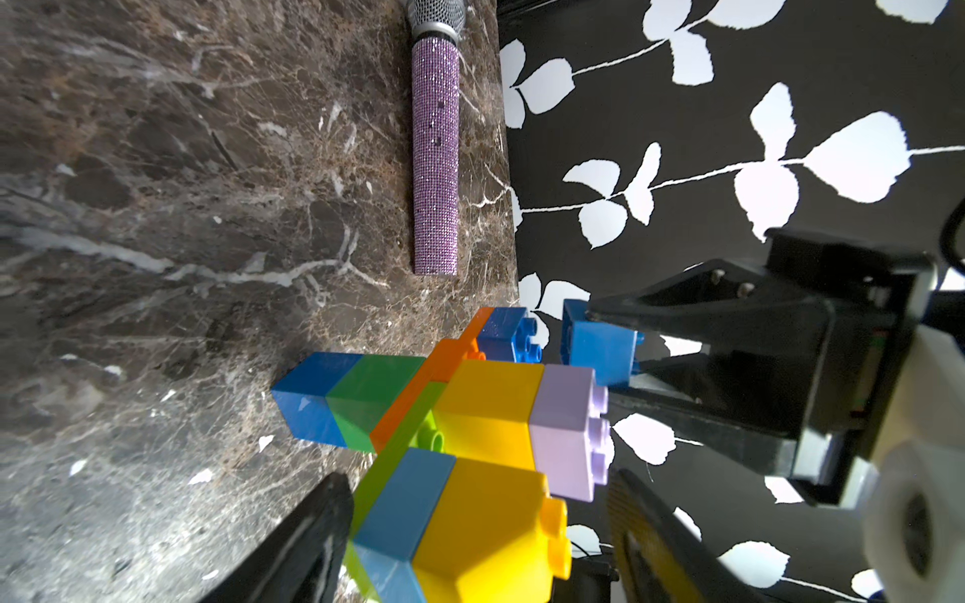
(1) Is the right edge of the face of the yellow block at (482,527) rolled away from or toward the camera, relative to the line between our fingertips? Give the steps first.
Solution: Normal (right, down, forward): (-0.14, -0.86, -0.49)
Line between the fingertips: (1.00, 0.00, 0.02)
Result: toward
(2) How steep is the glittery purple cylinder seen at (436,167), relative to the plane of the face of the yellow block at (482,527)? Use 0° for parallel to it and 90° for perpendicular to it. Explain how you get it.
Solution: Ends: upper (434,37); lower (437,274)
Axis, lower to upper (right, down, forward): (-0.01, -1.00, -0.05)
Other normal: (-0.14, -0.86, -0.49)
Result: 62°
